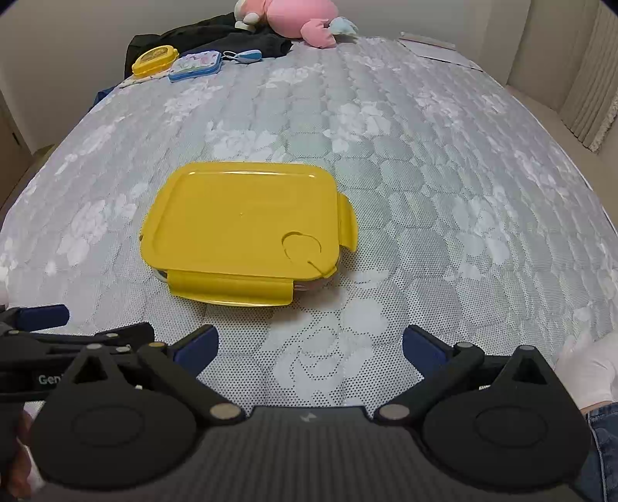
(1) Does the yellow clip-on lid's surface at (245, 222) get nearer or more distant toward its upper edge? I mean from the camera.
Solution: More distant.
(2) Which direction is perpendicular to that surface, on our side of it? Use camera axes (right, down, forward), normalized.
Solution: (0.06, -0.54, -0.84)
